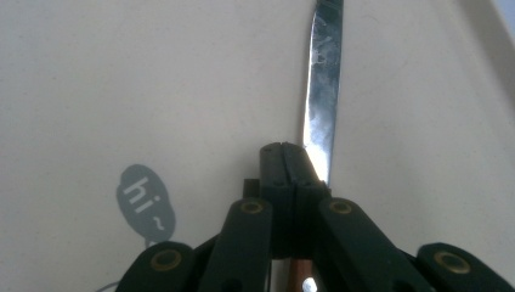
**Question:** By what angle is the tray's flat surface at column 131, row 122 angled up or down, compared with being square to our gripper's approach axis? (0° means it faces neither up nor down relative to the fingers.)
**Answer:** Up by 23 degrees.

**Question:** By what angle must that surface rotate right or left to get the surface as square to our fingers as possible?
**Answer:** Turn it left by 9 degrees.

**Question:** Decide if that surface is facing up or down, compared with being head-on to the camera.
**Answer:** Up.

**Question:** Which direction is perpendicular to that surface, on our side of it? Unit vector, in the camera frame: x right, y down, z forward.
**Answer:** (0.15, -0.10, -0.98)

